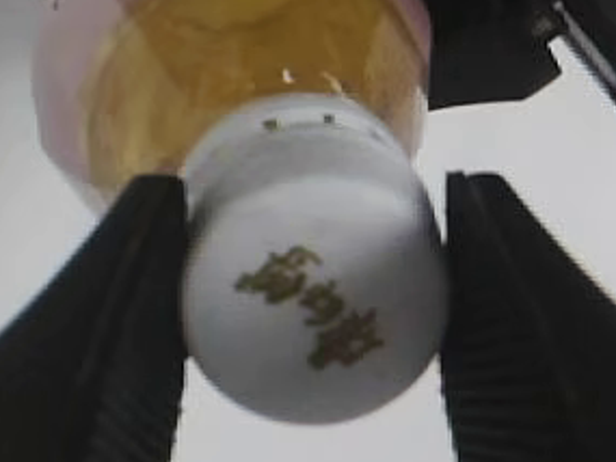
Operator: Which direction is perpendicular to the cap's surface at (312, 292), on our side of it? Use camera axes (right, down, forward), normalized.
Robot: (0.11, 0.34, -0.93)
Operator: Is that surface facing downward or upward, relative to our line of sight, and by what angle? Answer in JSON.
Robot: {"direction": "down", "degrees": 23}
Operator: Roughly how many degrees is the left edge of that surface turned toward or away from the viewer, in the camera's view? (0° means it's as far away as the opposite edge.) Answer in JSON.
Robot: {"direction": "toward", "degrees": 7}
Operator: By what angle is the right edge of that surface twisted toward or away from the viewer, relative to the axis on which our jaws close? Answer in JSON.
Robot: {"direction": "away", "degrees": 6}
